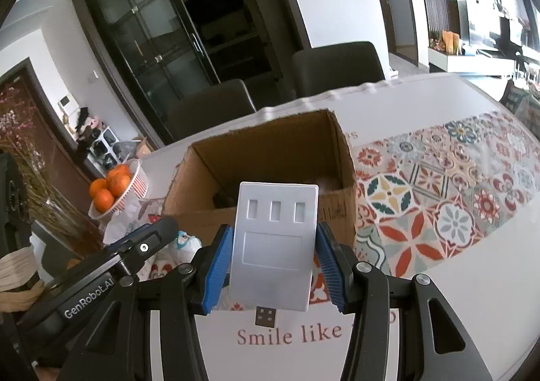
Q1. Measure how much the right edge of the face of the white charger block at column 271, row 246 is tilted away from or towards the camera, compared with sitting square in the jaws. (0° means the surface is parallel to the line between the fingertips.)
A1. Towards by 8°.

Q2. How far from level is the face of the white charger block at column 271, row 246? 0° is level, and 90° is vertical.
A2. 29°.

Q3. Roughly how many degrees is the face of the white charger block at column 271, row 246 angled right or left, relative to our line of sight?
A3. Left by 8°.

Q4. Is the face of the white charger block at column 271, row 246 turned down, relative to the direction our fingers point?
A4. No.

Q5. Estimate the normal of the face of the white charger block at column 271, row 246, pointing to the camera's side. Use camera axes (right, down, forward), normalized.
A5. (-0.15, -0.22, -0.96)

